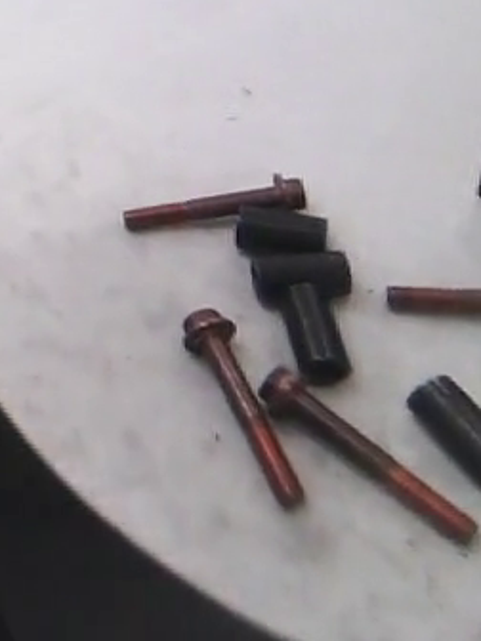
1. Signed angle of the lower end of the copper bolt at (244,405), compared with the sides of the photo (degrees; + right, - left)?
28
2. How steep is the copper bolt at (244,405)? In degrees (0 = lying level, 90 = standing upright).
3°.
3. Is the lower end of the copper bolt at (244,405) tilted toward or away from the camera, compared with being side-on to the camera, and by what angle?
Toward by 24°.
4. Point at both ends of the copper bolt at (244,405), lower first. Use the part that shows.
(298,506) and (194,312)
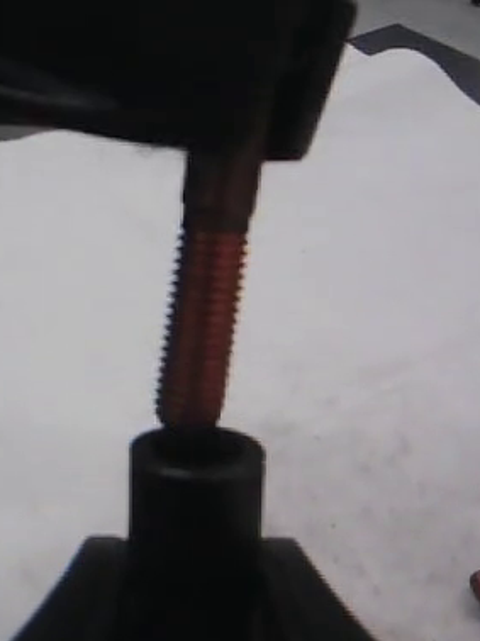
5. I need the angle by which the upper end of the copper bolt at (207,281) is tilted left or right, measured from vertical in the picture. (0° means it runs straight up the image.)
Right by 7°.
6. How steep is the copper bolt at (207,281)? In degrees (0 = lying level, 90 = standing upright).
62°.
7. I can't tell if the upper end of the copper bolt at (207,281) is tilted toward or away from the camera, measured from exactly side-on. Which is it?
Toward.
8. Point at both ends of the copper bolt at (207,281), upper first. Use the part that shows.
(225,126) and (190,429)
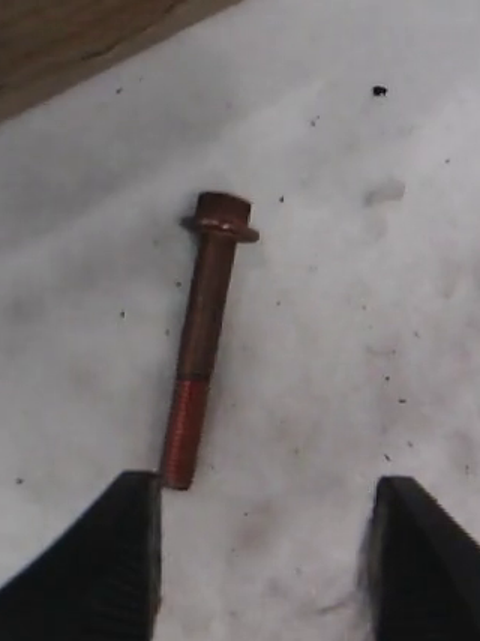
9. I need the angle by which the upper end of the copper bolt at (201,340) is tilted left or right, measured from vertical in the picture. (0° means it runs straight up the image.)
Right by 11°.
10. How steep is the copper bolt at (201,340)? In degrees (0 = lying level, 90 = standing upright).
0°.
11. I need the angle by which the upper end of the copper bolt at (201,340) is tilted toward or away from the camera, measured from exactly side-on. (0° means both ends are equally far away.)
Away by 5°.
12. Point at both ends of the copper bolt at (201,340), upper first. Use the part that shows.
(228,194) and (173,488)
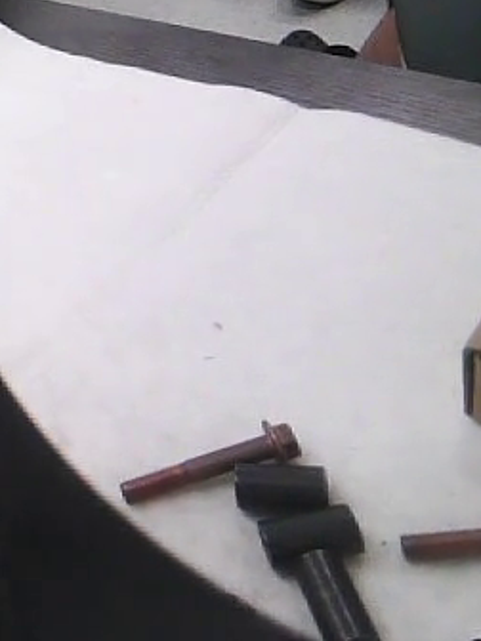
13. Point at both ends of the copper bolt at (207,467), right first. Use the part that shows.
(294,436) and (124,496)
